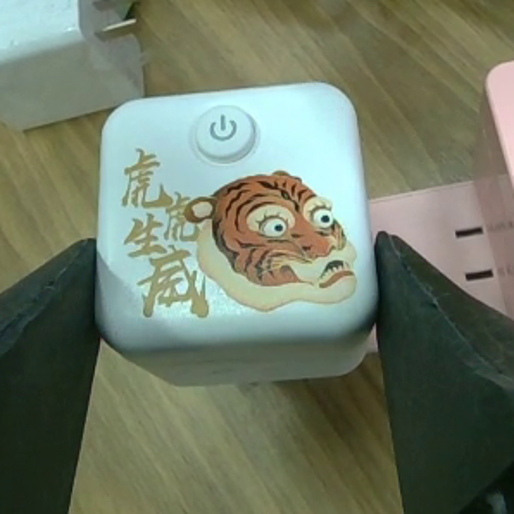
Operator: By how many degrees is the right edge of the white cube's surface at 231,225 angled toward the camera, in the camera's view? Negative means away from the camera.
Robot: 8
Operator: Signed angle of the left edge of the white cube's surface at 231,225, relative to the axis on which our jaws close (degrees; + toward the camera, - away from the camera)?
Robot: -4
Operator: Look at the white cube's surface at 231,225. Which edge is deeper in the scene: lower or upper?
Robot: Upper.
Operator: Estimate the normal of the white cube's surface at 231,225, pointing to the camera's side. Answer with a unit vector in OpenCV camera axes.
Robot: x=-0.09, y=-0.28, z=-0.95
